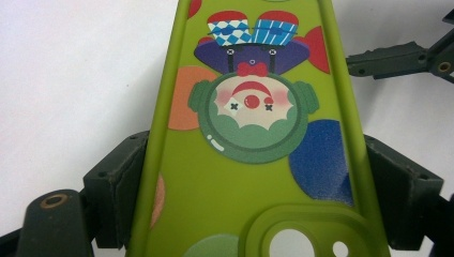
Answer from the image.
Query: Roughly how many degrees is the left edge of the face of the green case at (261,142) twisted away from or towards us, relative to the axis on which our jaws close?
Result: 3 degrees away from us
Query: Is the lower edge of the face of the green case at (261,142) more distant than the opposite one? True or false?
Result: False
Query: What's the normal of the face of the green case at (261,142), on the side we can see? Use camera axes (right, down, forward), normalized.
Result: x=-0.05, y=-0.45, z=-0.89
